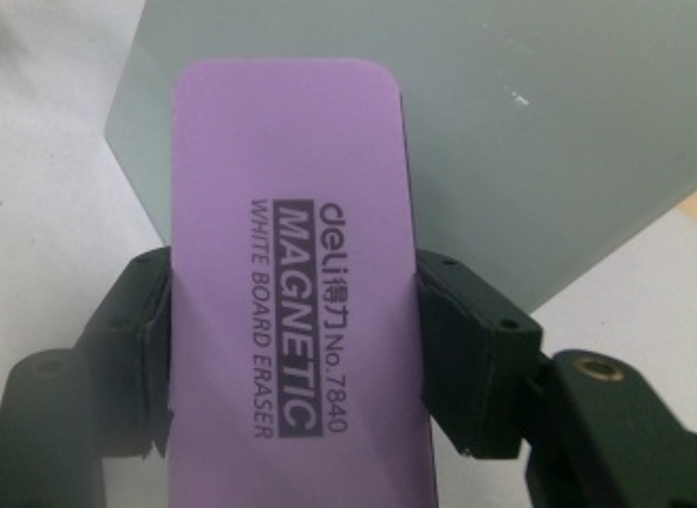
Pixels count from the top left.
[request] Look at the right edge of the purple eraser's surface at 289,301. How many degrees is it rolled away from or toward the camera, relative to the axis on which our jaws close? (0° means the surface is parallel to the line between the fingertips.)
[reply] Toward by 3 deg.
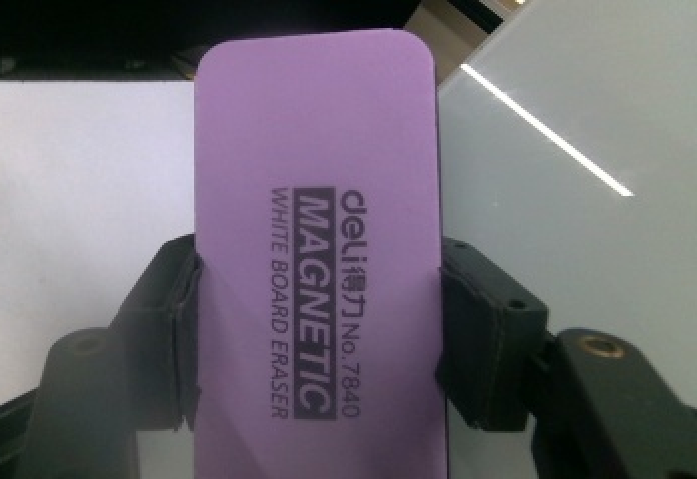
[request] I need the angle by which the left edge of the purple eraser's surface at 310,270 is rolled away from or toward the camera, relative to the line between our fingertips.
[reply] Away by 8 deg.
